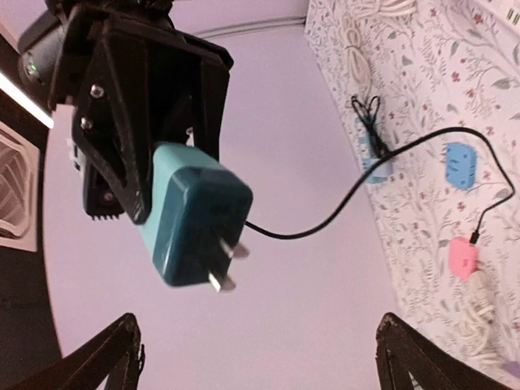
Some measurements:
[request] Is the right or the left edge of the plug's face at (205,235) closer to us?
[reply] The left edge.
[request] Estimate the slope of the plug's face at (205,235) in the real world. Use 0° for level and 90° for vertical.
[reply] 72 deg.
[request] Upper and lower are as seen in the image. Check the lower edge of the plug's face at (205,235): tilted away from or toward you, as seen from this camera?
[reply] Away from me.
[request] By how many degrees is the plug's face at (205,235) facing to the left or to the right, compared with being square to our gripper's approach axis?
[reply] 28 deg to the right.
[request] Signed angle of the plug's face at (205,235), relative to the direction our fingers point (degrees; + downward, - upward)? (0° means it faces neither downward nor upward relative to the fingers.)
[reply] 3
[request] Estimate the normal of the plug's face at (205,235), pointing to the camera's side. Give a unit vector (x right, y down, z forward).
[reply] [0.47, 0.43, -0.77]
